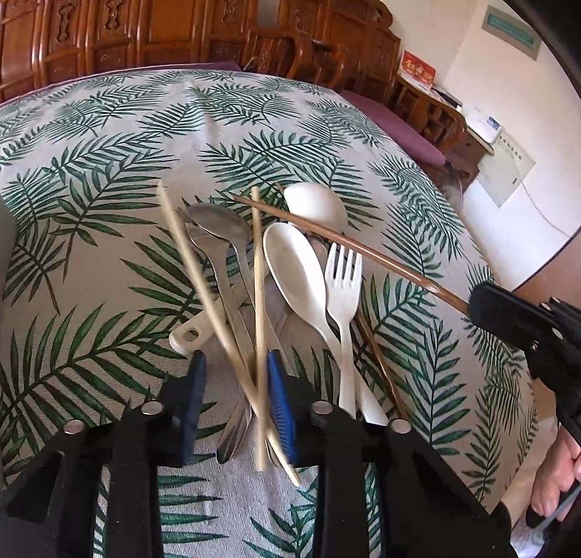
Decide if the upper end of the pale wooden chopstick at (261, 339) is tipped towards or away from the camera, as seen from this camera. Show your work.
Ends: upper (255, 207); lower (262, 470)
Axis, lower to upper (right, down, forward): x=-0.09, y=-0.88, z=0.47
Result: away
